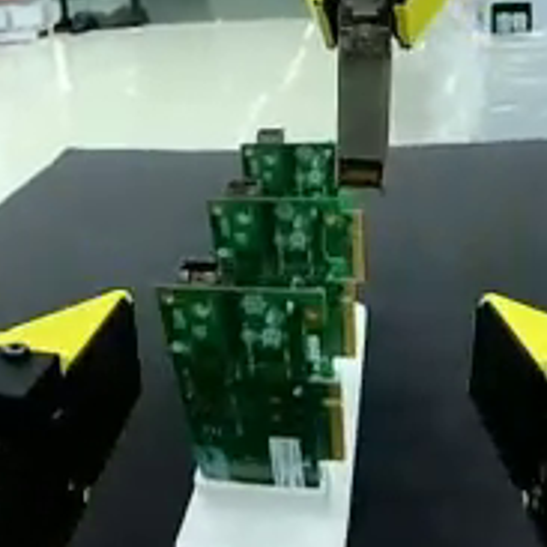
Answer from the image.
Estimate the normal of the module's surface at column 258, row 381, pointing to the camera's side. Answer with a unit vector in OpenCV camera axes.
[-0.13, 0.53, -0.84]
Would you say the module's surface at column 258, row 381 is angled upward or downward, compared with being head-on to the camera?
downward
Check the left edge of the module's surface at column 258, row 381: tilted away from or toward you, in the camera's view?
away from me
